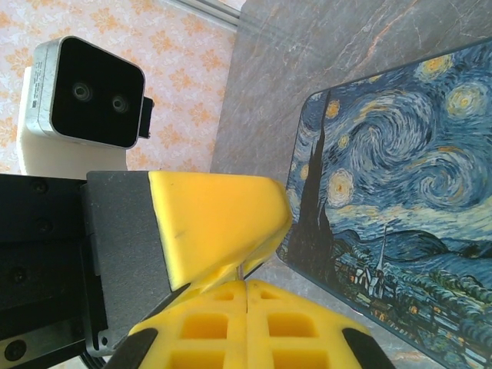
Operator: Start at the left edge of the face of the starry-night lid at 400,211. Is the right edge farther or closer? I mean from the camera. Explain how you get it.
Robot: Normal (right, down, forward): [-0.90, -0.17, -0.40]
Result: closer
